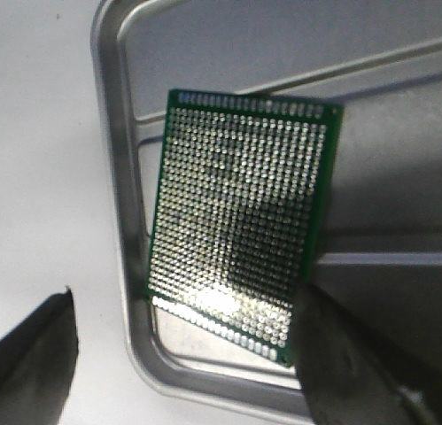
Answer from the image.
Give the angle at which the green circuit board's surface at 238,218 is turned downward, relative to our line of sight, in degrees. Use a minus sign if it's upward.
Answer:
7
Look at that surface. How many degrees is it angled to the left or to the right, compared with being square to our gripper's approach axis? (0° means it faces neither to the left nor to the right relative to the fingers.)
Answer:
37° left
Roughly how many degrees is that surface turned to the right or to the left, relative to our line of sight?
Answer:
29° left
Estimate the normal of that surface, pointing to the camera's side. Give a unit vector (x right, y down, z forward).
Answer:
x=-0.52, y=0.10, z=-0.85
